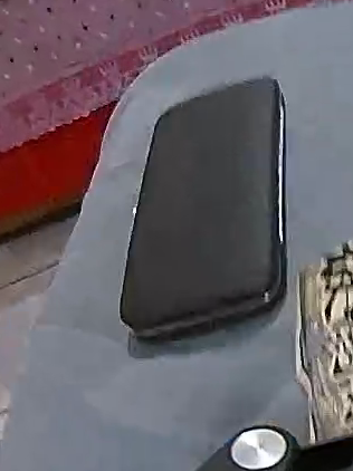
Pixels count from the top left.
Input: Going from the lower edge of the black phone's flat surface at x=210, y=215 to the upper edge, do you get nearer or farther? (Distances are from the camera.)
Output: farther
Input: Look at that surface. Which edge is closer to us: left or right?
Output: right
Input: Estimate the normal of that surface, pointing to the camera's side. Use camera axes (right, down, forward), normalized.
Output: (-0.47, -0.63, -0.61)
